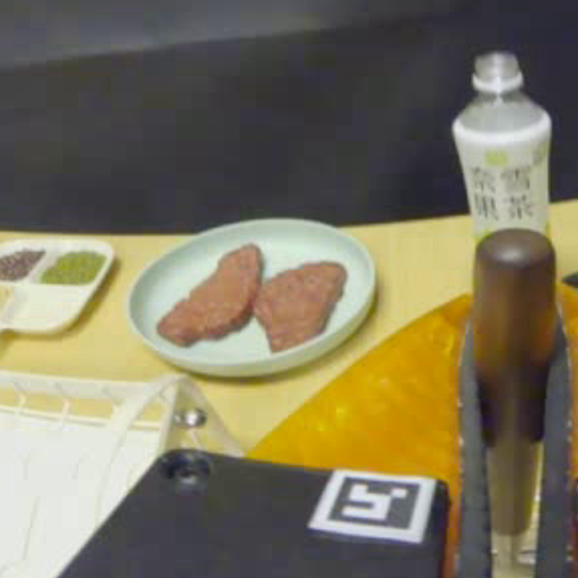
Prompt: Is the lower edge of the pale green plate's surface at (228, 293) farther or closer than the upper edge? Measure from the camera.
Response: closer

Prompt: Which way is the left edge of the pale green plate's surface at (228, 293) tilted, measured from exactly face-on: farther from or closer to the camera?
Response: farther from the camera

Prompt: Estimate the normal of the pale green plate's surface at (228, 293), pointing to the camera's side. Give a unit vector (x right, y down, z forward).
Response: x=-0.29, y=-0.78, z=-0.55

